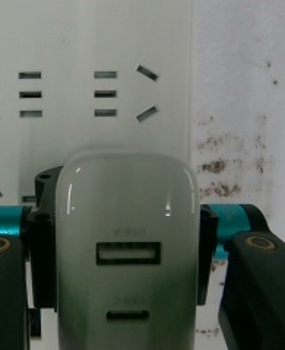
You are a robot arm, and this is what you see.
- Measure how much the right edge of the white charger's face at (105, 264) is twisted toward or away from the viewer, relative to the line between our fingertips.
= 3 degrees toward the viewer
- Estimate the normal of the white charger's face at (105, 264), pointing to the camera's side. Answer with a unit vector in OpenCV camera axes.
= x=0.17, y=0.02, z=-0.99
